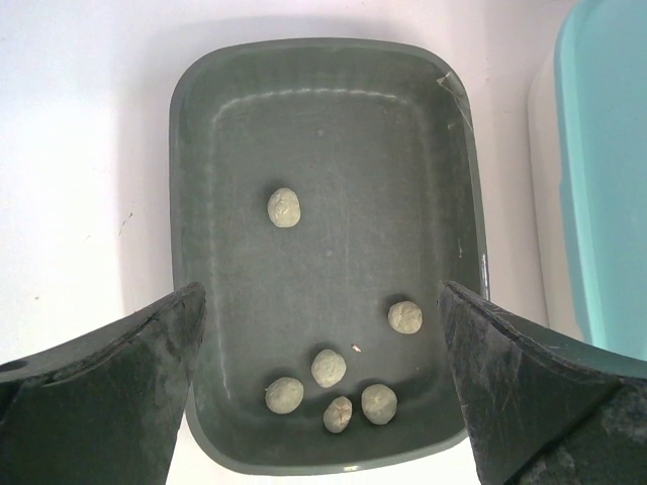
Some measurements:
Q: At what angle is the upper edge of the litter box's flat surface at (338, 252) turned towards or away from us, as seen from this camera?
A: 2 degrees away from us
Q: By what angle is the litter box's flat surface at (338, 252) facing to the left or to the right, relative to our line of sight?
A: 8 degrees to the right
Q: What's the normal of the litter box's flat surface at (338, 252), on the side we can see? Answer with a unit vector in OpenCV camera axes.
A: (0.10, -0.06, -0.99)
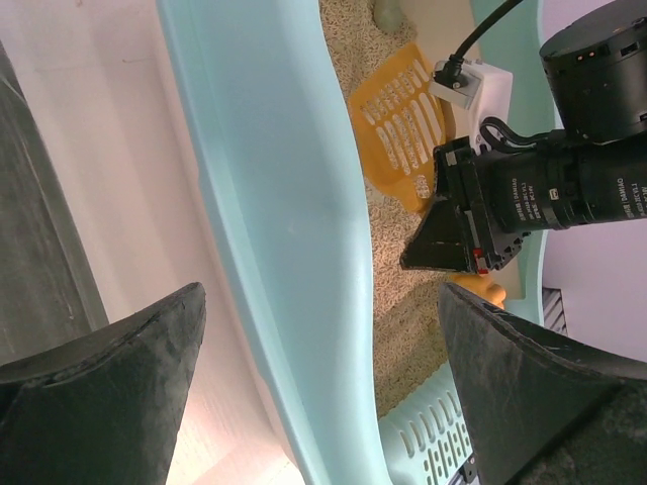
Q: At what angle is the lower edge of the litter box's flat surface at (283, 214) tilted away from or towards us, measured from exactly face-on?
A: 17 degrees away from us
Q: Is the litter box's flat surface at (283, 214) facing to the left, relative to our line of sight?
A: Yes
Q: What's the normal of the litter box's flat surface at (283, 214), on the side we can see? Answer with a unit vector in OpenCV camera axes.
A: (-0.51, 0.29, -0.81)
